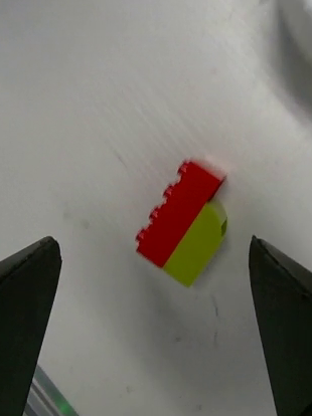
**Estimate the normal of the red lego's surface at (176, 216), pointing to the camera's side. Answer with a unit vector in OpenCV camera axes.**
(-0.26, 0.14, -0.95)

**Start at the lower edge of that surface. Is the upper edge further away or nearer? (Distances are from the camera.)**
nearer

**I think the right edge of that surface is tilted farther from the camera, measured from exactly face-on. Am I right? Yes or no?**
no

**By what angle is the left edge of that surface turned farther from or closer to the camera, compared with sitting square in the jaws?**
farther by 13°

